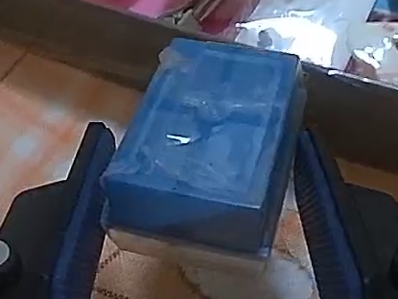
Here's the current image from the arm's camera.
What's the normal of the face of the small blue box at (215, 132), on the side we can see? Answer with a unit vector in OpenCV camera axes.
[-0.09, -0.62, -0.78]
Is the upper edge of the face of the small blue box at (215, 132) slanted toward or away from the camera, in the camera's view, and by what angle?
40 degrees away from the camera
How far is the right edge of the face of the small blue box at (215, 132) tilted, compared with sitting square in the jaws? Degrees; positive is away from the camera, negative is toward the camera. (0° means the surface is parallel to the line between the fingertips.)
-5
